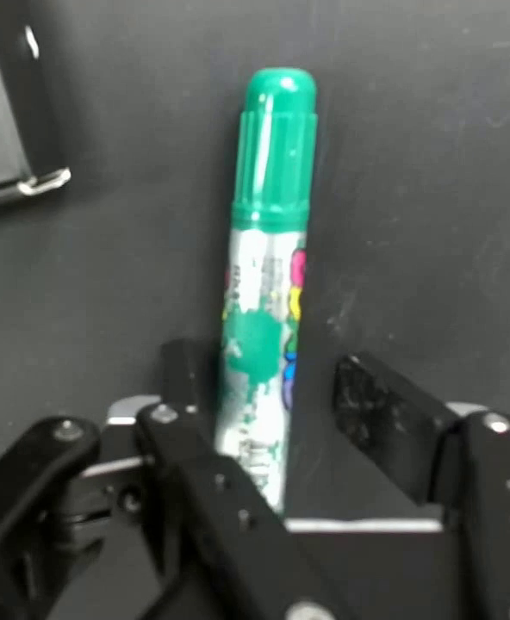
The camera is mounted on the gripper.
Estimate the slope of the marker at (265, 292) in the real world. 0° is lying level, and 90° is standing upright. 2°.
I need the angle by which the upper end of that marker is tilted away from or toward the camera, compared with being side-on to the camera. 17° toward the camera.
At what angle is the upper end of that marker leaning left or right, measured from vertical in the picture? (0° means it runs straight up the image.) 4° right.
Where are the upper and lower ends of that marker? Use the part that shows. (282, 69) and (248, 509)
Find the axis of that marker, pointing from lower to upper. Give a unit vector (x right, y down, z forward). (0.07, -0.96, -0.29)
